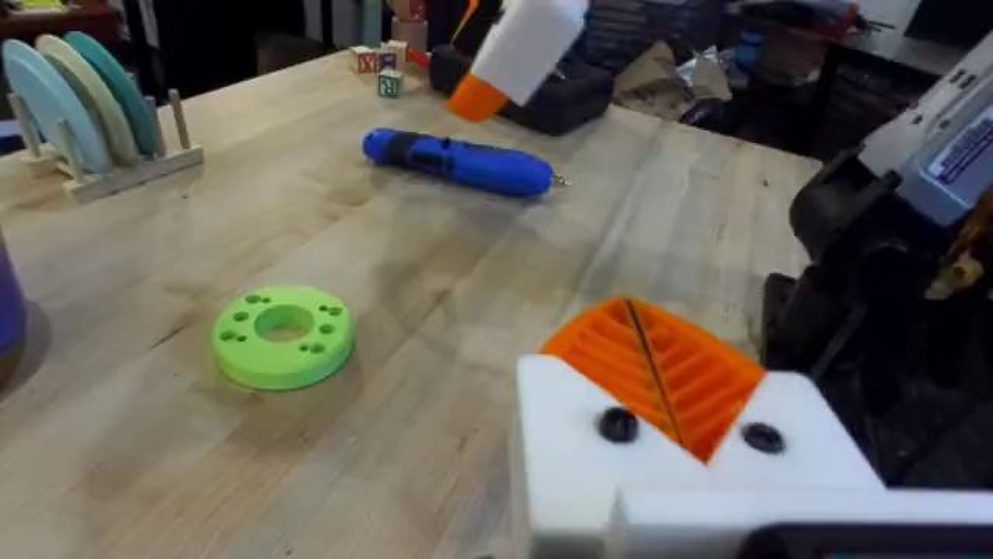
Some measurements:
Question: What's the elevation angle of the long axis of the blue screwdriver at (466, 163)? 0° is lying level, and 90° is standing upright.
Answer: 1 deg.

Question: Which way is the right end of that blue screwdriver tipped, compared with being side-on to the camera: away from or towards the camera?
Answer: Towards the camera.

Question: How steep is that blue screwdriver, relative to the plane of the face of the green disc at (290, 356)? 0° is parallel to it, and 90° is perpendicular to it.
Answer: 1 deg.

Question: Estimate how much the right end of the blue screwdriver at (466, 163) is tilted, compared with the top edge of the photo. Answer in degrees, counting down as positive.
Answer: 13

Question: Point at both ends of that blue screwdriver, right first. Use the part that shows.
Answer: (565, 185) and (363, 140)

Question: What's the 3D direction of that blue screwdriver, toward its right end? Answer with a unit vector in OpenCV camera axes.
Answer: [0.96, 0.24, -0.13]

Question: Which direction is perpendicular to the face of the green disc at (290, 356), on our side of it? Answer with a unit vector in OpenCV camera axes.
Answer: [0.14, -0.79, -0.59]

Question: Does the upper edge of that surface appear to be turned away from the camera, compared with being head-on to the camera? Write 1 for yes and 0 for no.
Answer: 1

